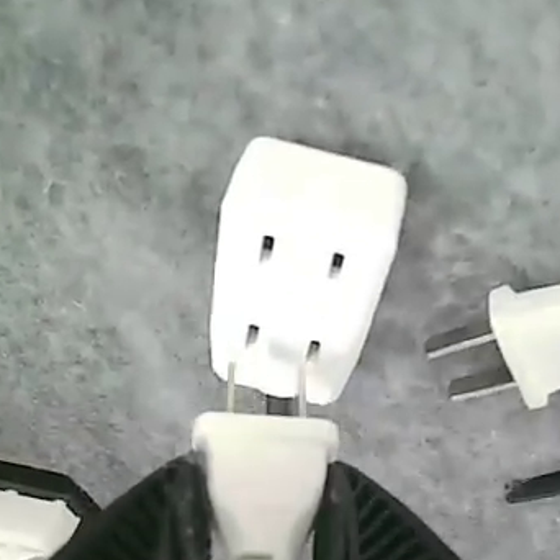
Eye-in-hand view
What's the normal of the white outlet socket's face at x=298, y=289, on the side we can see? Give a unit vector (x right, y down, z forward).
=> x=-0.21, y=0.49, z=-0.85
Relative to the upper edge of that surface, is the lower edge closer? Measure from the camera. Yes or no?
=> No.
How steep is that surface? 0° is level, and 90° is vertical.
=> 1°.
